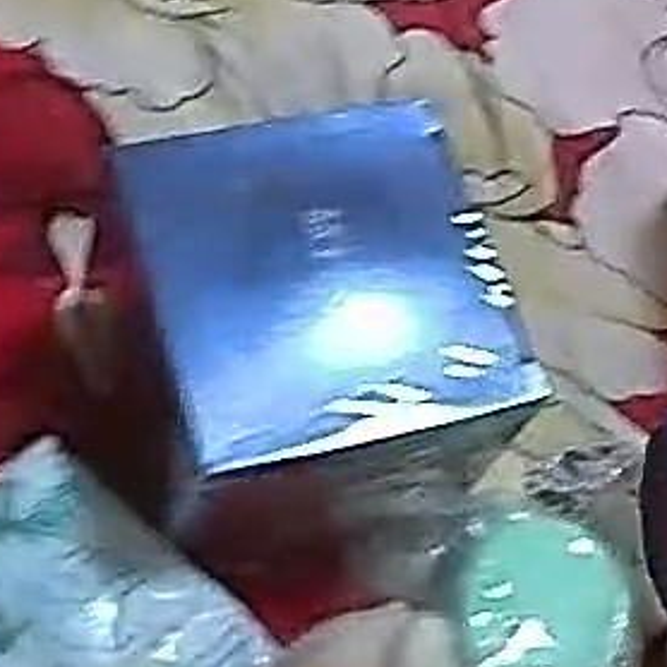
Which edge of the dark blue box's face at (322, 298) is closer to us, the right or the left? left
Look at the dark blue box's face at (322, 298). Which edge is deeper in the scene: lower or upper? upper
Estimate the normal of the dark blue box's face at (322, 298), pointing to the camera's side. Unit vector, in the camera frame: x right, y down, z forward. x=0.24, y=-0.41, z=-0.88
